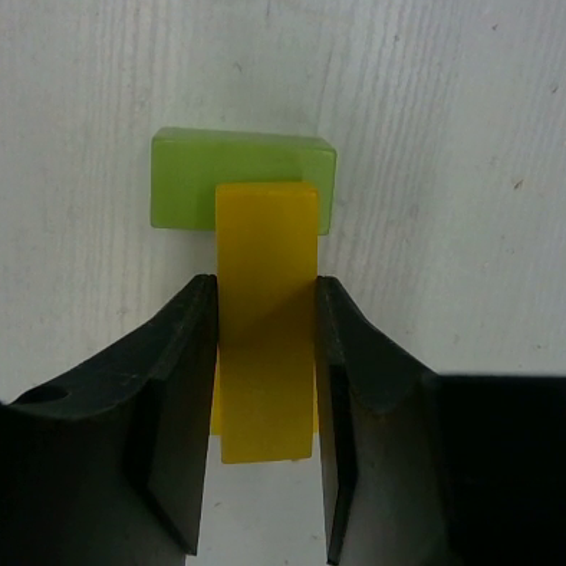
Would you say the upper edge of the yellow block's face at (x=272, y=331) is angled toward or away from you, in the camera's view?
toward me
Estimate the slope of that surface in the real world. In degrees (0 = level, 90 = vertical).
3°
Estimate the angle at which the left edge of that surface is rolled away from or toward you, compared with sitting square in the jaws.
10° toward me
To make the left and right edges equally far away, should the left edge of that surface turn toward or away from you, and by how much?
turn it 9° away from me
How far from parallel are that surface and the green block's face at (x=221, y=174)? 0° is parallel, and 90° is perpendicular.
5°
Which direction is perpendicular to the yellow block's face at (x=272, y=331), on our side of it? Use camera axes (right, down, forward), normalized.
(0.17, 0.30, -0.94)
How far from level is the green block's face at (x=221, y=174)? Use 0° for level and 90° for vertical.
5°
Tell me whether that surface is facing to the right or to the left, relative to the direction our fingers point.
to the right
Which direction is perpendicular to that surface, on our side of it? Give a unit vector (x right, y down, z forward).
(0.11, 0.23, -0.97)
